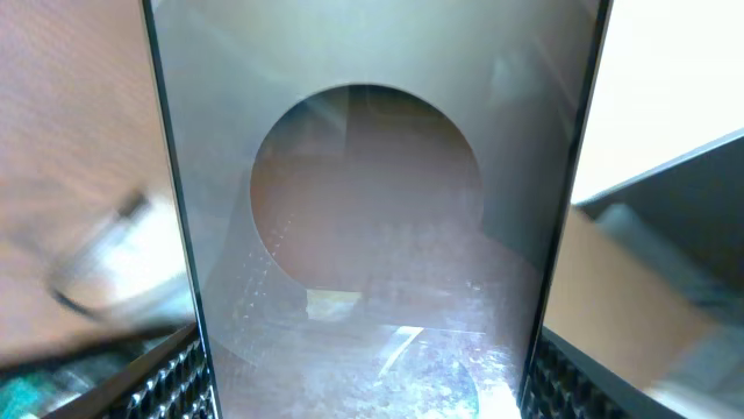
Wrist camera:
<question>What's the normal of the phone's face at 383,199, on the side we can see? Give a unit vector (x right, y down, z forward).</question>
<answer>x=-0.07, y=0.36, z=-0.93</answer>
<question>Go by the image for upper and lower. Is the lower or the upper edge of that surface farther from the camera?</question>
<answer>the lower edge</answer>
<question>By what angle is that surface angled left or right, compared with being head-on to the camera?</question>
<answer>2° left</answer>
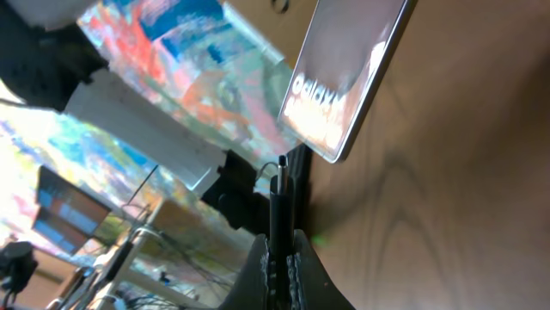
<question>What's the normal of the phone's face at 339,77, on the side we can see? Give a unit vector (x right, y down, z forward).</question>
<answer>x=-0.81, y=-0.12, z=-0.58</answer>
